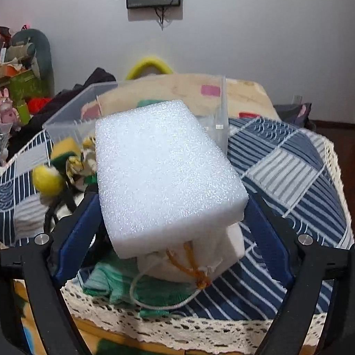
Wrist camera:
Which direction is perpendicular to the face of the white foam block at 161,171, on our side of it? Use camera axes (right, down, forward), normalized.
[-0.03, -0.66, -0.75]
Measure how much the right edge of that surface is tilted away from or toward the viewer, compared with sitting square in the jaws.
3 deg toward
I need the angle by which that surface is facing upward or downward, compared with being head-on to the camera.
43 deg up
